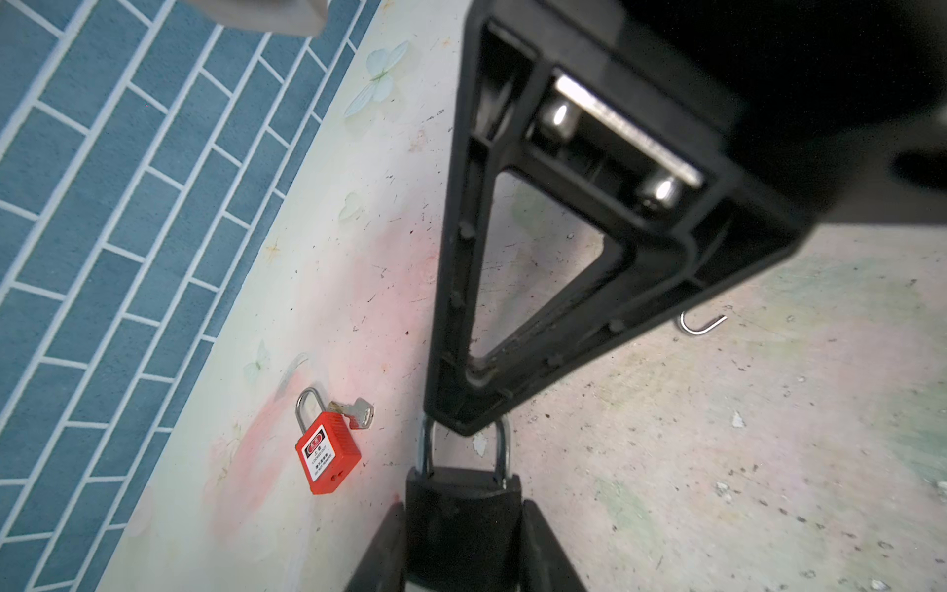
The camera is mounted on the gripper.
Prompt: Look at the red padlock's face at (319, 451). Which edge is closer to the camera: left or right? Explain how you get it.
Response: Normal (right, down, forward): [-0.44, -0.38, -0.81]
Result: Right.

